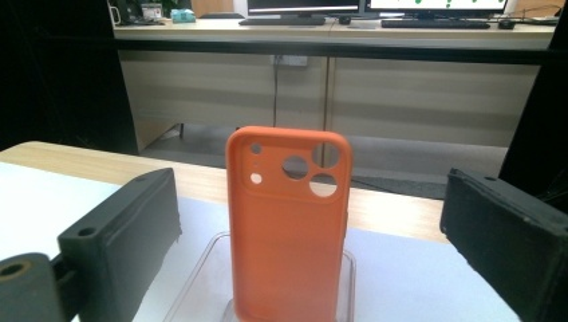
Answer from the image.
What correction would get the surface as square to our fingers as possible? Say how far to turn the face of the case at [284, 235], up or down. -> turn it up by 1°
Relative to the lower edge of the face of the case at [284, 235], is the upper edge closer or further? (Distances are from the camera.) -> closer
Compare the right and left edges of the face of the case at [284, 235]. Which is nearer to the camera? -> the right edge
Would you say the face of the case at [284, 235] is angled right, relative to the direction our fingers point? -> no
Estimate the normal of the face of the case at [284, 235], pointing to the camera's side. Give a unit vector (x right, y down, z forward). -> x=-0.19, y=0.30, z=-0.93
